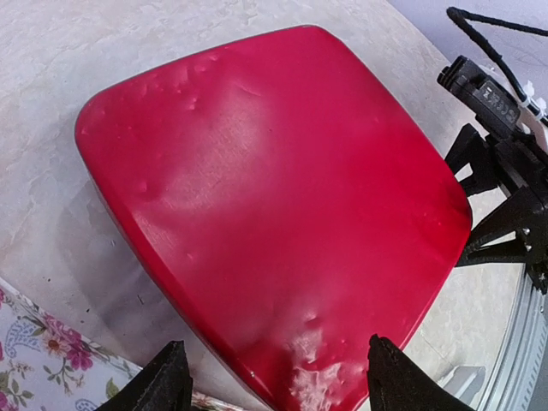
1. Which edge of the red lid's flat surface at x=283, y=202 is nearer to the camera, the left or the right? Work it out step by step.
Normal (right, down, forward): x=0.35, y=-0.33, z=-0.88
Result: Left.
